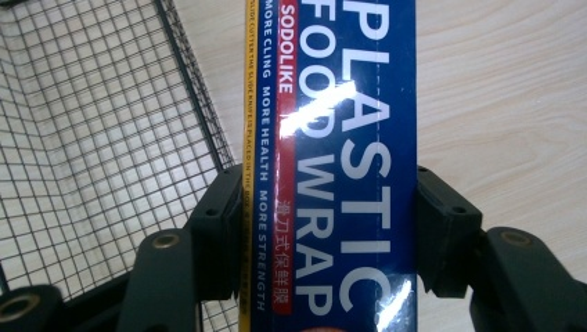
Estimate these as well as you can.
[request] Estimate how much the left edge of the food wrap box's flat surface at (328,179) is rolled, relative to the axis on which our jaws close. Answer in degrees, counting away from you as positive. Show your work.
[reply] Normal (right, down, forward): [0.09, -0.09, -0.99]
Line between the fingertips: [1.00, 0.00, 0.00]
Result: -5
